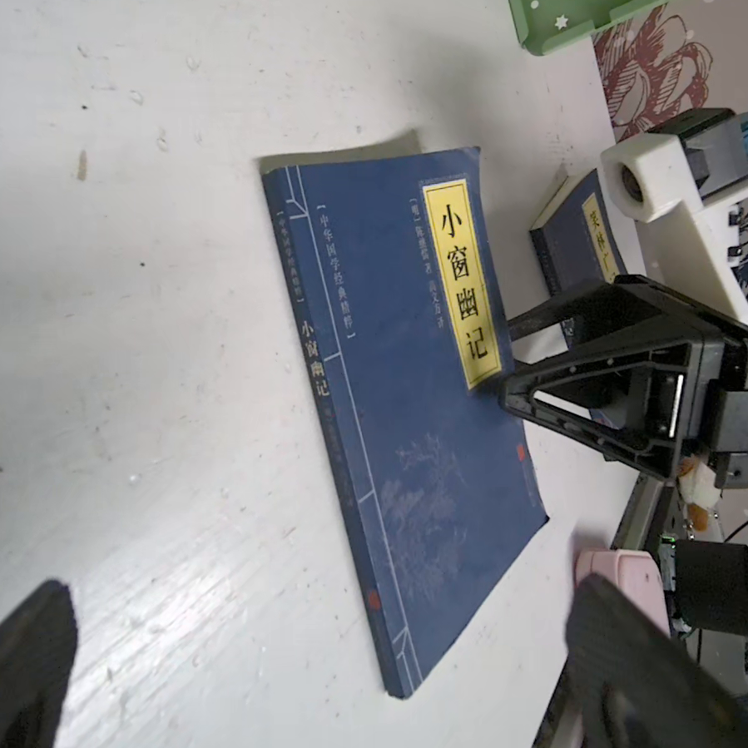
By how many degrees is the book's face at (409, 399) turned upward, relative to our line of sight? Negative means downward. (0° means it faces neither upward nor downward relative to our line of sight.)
1

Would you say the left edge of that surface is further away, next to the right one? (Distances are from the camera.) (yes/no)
no

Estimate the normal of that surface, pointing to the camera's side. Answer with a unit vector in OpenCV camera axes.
x=0.75, y=-0.04, z=-0.66

